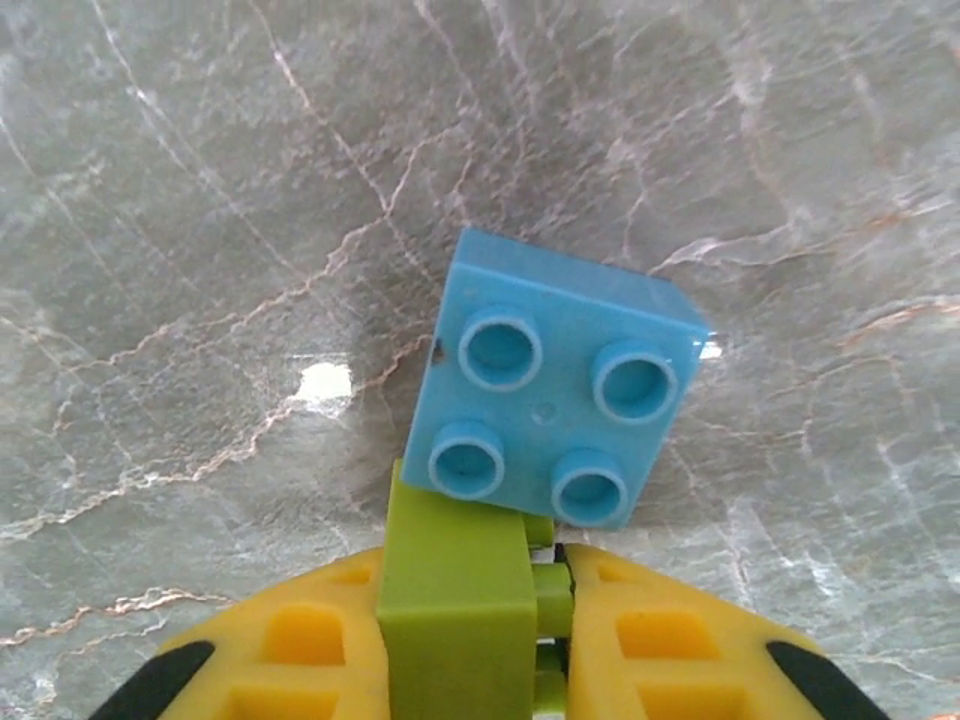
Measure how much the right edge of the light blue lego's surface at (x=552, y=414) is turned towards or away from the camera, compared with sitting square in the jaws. towards by 2°
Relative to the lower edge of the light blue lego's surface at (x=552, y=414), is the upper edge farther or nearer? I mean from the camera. nearer
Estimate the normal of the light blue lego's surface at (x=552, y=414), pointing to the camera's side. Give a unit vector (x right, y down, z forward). (-0.04, 0.40, -0.91)
